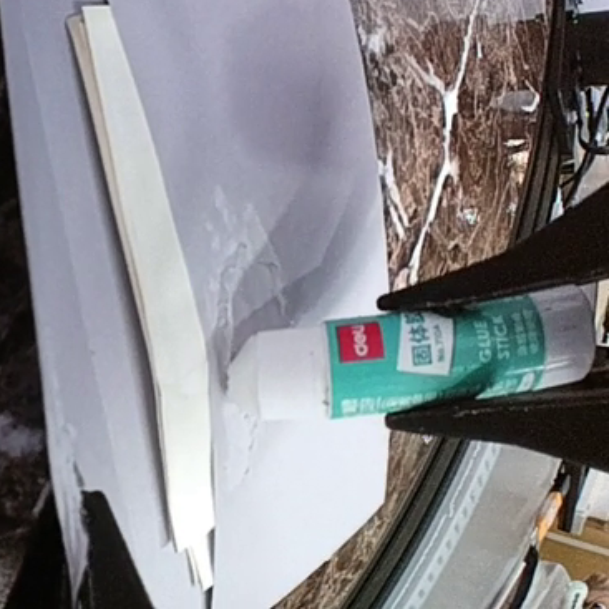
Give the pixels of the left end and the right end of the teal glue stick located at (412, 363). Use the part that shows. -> (229, 380) and (596, 332)
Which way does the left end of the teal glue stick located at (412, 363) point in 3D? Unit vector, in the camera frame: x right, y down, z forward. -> (-1.00, 0.09, -0.02)
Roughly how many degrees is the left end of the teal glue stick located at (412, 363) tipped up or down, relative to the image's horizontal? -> 7° down
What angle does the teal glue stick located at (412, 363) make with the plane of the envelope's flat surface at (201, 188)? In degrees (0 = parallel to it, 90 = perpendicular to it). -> 50°
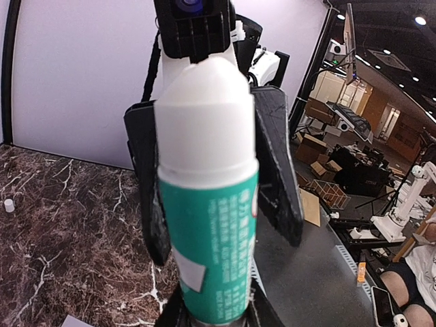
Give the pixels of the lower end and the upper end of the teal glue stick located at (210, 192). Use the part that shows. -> (214, 326) and (207, 57)
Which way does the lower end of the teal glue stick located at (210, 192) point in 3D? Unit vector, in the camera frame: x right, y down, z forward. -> (0.02, 0.95, 0.30)
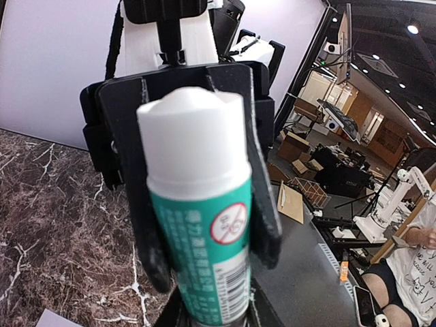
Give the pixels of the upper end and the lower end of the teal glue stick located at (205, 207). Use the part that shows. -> (188, 87) and (224, 326)
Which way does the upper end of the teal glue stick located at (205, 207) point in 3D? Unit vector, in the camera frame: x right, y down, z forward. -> (-0.10, -0.92, -0.38)
